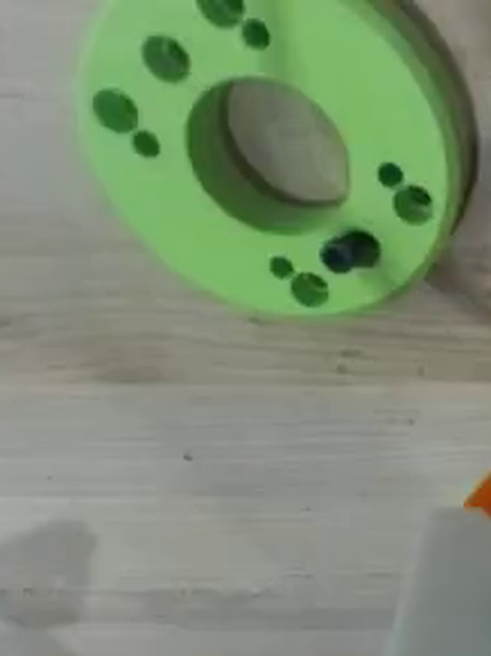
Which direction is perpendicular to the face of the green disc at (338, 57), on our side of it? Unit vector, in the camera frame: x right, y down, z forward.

x=-0.36, y=0.49, z=-0.79

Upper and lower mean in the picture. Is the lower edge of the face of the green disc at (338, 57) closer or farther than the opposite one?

Farther.

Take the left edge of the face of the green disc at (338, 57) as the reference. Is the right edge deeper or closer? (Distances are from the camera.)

Closer.

